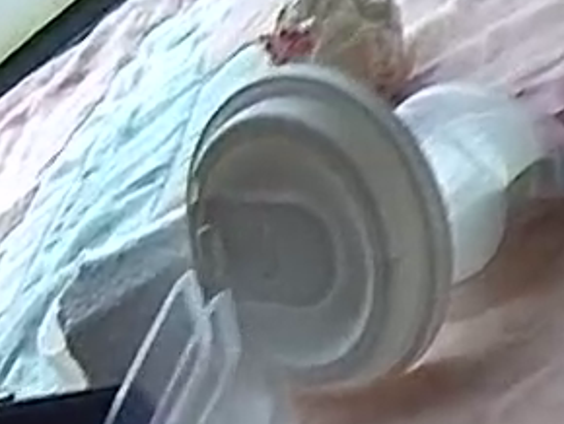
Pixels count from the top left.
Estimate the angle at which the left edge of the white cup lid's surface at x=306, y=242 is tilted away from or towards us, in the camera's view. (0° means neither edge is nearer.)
Away from us by 35 degrees.
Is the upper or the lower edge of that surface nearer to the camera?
The upper edge.
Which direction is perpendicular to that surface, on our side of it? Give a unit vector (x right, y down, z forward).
[-0.57, 0.26, -0.78]
